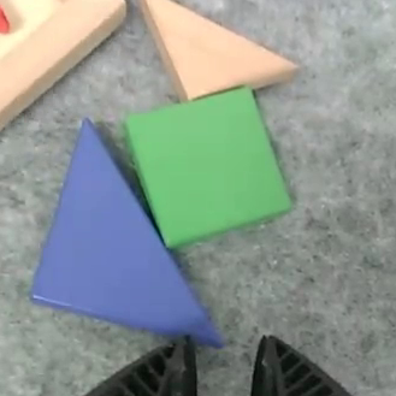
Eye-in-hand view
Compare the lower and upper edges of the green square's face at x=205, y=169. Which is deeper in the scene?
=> The upper edge
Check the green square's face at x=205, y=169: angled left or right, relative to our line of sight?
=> Right
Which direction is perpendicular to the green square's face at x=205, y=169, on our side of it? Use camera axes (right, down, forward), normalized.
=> (0.15, -0.24, -0.96)
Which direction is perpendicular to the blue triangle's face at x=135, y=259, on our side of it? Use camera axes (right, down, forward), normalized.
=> (0.13, -0.24, -0.96)
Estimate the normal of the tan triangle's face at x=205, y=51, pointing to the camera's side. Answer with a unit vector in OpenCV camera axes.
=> (0.16, -0.30, -0.94)
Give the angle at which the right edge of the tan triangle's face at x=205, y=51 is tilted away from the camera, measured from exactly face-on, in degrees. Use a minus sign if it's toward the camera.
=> 12
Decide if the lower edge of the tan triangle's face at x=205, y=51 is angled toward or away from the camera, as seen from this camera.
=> Toward the camera
